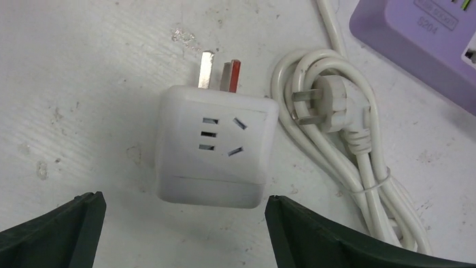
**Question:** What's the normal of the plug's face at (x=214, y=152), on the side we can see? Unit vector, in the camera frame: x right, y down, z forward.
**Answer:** (0.29, 0.10, -0.95)

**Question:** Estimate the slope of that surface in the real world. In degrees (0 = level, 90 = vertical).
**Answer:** 1 deg

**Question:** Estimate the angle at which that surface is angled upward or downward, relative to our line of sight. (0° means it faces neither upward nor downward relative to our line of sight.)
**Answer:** 9 deg downward

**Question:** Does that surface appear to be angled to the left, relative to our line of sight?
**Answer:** no

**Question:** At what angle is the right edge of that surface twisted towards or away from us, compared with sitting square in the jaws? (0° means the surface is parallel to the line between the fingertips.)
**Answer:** 7 deg away from us

